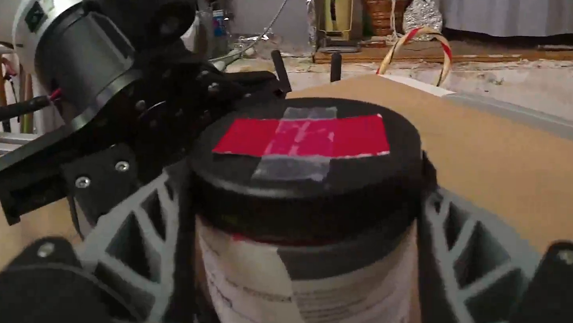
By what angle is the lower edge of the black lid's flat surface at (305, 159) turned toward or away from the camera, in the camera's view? 58 degrees toward the camera
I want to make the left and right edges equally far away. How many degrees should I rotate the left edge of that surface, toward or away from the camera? Turn it 5 degrees toward the camera
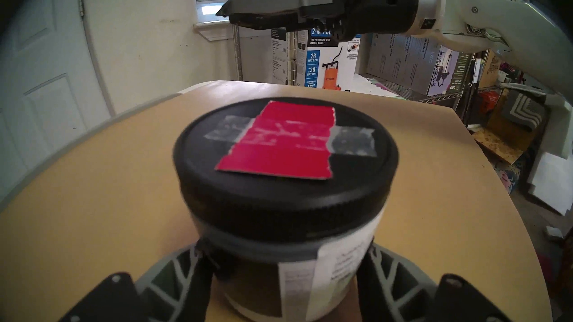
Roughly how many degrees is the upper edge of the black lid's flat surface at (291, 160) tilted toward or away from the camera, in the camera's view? 52 degrees away from the camera
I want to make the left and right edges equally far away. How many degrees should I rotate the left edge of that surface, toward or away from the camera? Turn it 5 degrees away from the camera
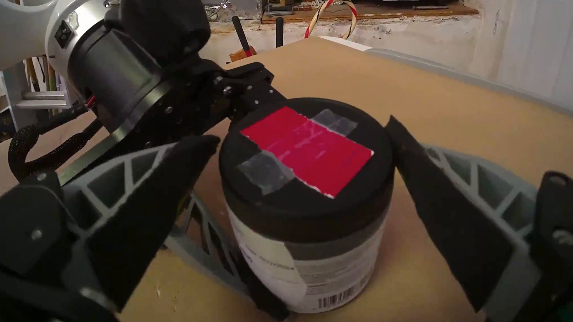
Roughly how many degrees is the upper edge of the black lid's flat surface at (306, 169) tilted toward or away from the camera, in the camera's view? 37 degrees away from the camera
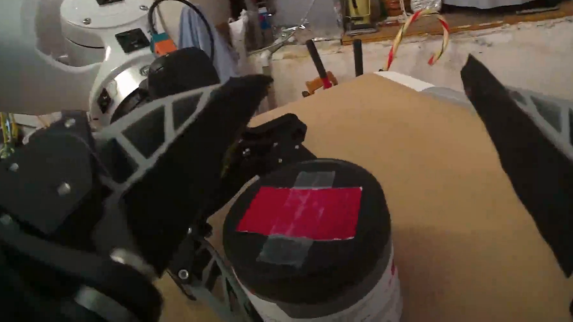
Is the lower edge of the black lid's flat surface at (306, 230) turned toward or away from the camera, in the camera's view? Toward the camera
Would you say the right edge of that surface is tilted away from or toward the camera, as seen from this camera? Toward the camera
